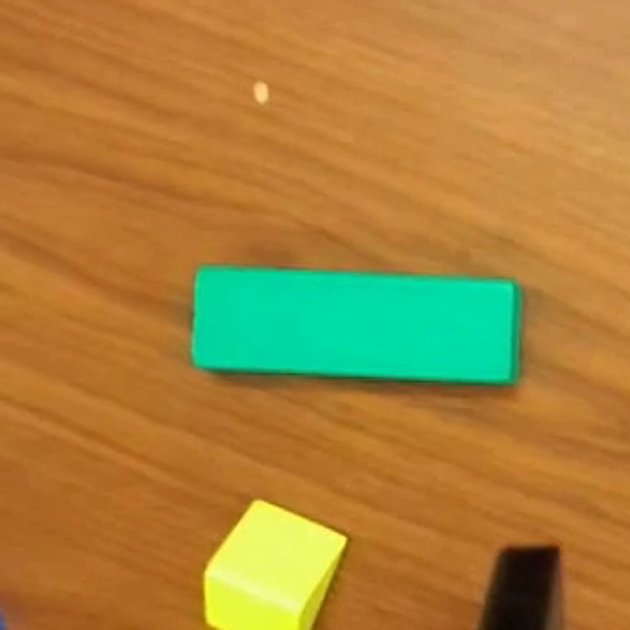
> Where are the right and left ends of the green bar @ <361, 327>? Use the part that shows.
<518, 337> and <194, 317>
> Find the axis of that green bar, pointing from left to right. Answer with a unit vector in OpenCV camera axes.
[0.94, 0.05, -0.33]
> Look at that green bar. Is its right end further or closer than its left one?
Closer
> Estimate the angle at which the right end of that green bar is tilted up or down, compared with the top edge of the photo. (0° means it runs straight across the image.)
Down by 4 deg
